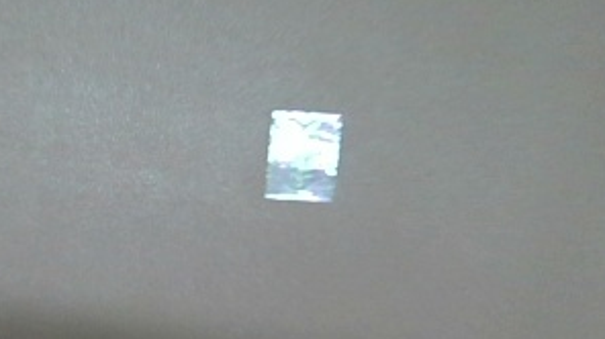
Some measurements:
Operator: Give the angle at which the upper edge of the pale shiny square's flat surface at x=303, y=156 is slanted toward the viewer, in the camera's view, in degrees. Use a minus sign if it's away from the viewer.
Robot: -4
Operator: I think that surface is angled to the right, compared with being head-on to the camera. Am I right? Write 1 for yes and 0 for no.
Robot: 1
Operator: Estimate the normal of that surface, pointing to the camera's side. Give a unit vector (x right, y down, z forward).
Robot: (0.24, -0.04, -0.97)
